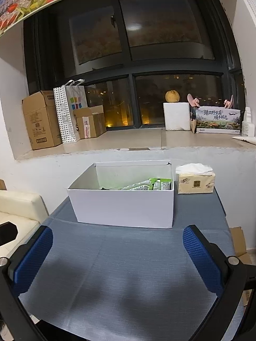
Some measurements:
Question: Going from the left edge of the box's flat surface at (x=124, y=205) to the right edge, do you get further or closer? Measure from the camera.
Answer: Closer

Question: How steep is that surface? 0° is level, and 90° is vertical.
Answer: 89°

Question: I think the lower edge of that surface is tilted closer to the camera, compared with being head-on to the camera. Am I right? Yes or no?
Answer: No

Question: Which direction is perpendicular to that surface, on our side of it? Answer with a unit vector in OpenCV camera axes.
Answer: [-0.20, 0.42, -0.89]

